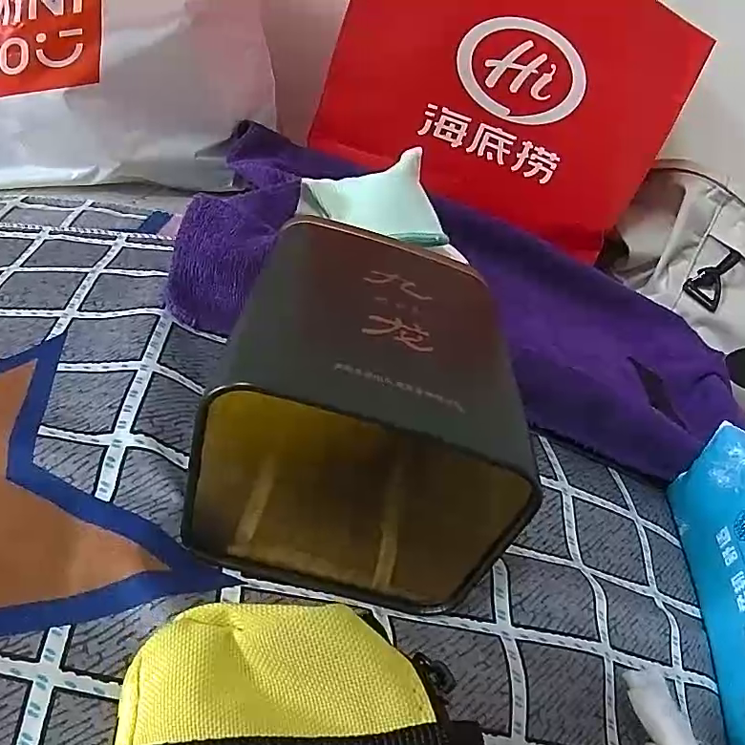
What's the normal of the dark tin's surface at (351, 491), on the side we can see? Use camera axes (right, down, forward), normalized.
(-0.05, 0.55, -0.83)
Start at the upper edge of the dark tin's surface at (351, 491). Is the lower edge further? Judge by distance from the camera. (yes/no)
Yes.
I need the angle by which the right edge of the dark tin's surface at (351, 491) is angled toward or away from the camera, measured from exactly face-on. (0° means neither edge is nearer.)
7° toward the camera.
